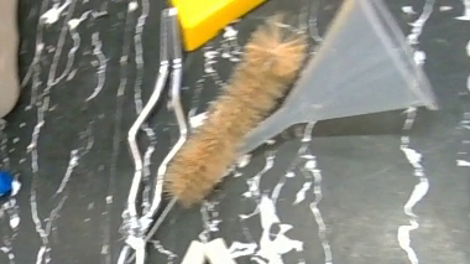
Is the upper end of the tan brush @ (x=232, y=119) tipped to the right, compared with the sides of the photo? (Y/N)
Y
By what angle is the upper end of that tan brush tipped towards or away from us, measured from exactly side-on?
towards by 2°
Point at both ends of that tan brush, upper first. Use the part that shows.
(x=298, y=27) and (x=174, y=200)
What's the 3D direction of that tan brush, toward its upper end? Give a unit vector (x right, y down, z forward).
(0.59, -0.81, -0.05)
